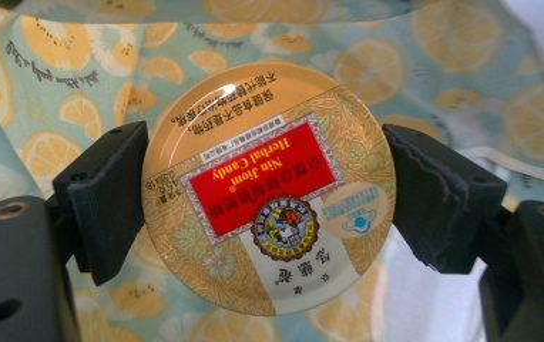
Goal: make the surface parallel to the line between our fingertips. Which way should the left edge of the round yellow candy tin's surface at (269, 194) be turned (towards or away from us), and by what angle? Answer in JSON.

{"turn": "towards", "degrees": 1}

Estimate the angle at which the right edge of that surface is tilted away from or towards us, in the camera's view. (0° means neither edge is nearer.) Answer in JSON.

{"direction": "away", "degrees": 4}

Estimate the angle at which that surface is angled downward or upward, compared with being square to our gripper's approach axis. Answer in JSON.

{"direction": "up", "degrees": 15}

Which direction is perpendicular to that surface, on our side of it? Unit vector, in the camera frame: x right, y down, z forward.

[0.08, 0.04, -1.00]

